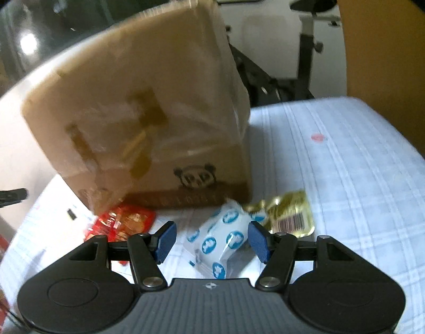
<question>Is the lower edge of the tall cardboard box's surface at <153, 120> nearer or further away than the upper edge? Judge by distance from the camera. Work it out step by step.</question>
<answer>Normal (right, down, forward): [-0.12, 0.64, -0.76]
Result: further away</answer>
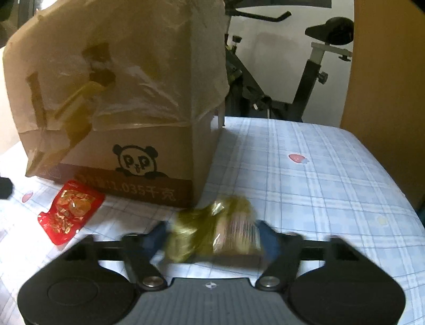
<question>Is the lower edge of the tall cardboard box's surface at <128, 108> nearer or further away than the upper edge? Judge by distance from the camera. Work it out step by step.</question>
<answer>Normal (right, down, forward): [-0.18, 0.55, -0.82]
Result: further away</answer>
